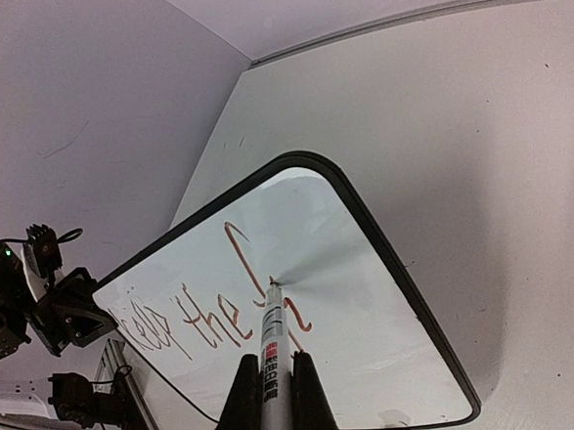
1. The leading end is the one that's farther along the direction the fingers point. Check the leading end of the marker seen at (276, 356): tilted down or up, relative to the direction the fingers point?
Down.
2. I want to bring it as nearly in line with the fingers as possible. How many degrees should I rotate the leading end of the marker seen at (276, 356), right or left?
Turn it 1° right.
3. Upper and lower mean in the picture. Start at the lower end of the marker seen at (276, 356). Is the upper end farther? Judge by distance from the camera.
Yes.
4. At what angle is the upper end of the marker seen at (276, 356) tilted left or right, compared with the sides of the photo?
1° left.
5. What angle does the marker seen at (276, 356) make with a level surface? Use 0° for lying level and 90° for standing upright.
33°.
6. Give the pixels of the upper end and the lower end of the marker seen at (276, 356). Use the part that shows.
(274, 282) and (277, 429)
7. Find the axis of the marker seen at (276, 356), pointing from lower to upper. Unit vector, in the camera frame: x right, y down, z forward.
(-0.04, -0.11, 0.99)
